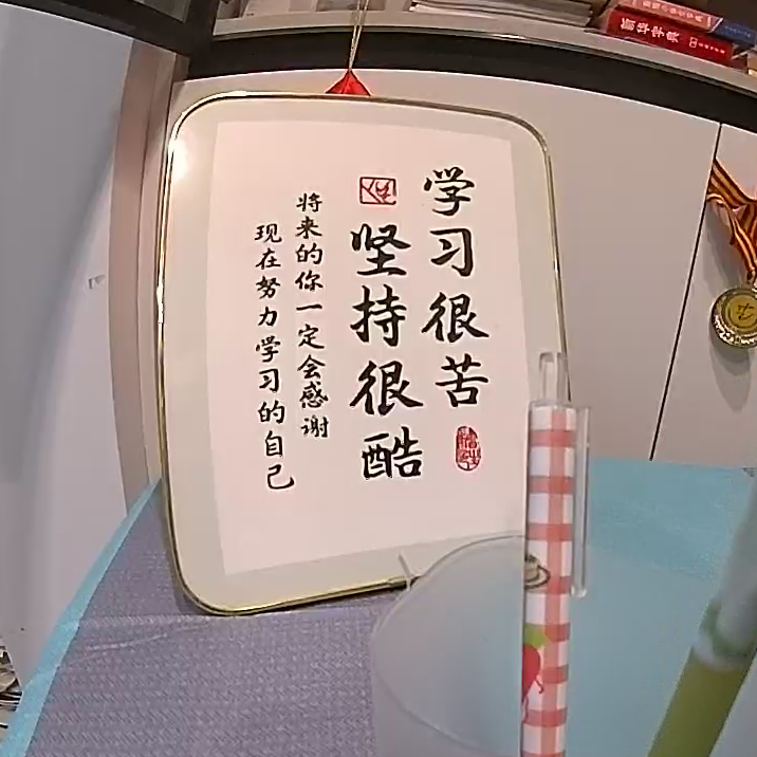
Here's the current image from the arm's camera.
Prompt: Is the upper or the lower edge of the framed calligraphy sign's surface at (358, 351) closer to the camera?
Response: The lower edge

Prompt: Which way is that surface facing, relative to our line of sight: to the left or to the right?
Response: To the right

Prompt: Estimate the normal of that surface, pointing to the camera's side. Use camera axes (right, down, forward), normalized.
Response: [0.26, -0.19, -0.94]

